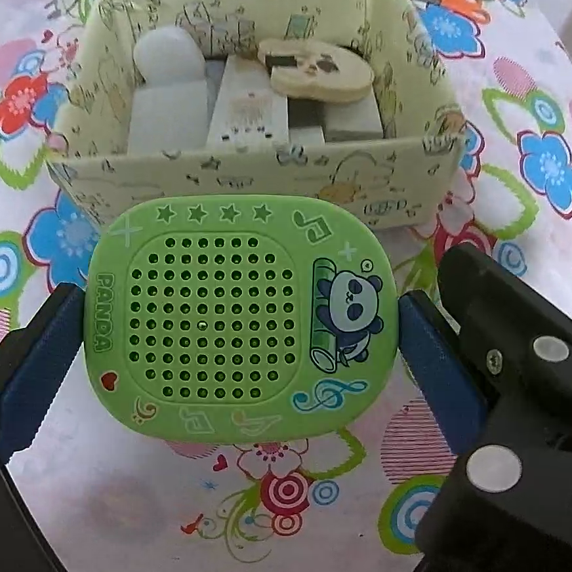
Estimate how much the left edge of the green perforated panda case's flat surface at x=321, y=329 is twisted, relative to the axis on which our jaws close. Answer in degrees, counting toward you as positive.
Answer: -1
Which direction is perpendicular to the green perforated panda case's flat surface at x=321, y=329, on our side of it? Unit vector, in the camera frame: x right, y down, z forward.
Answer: x=0.10, y=-0.14, z=-0.98
